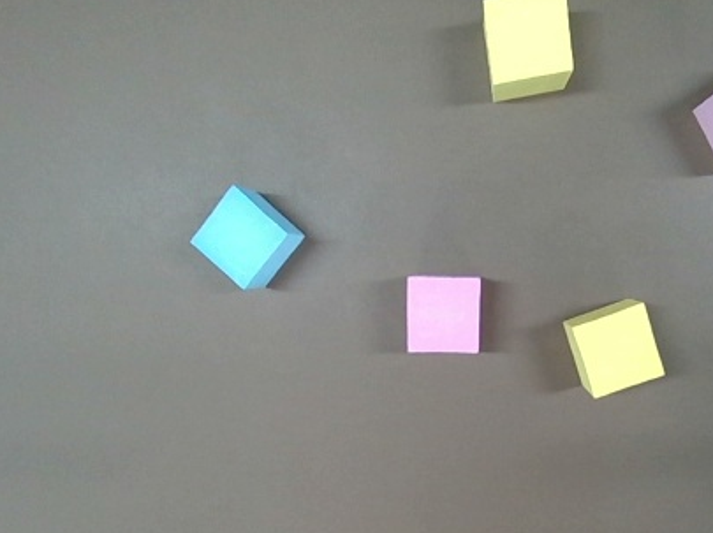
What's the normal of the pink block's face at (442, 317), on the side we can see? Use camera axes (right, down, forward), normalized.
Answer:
(-0.16, 0.01, -0.99)
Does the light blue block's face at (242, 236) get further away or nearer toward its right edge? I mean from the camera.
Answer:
nearer
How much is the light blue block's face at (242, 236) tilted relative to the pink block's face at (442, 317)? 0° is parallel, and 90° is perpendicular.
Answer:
1 deg
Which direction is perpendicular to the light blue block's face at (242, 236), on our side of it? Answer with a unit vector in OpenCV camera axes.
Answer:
(-0.16, 0.02, -0.99)
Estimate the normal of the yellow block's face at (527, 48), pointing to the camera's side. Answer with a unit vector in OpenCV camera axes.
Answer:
(-0.17, 0.03, -0.99)
